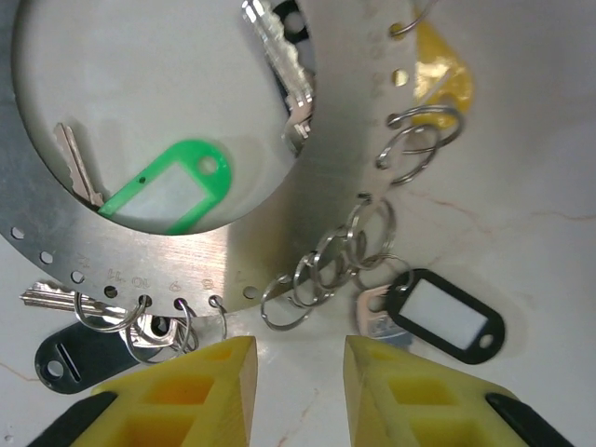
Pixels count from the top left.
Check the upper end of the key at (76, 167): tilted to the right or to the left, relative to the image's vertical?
Left.
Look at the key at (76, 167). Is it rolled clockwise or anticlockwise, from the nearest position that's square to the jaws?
Anticlockwise.
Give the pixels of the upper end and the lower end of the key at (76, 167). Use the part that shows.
(58, 123) and (93, 208)
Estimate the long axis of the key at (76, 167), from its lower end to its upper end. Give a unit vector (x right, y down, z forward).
[-0.27, -0.94, -0.22]
